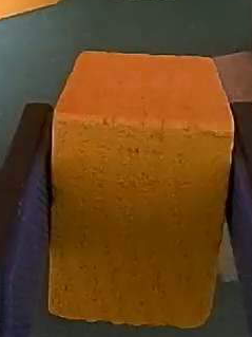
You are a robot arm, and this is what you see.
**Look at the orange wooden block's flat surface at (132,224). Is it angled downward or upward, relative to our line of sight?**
Down.

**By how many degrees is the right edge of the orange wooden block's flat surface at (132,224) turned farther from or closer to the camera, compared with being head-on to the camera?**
4° closer.

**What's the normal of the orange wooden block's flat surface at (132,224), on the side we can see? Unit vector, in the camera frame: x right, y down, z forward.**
x=-0.07, y=0.46, z=-0.89

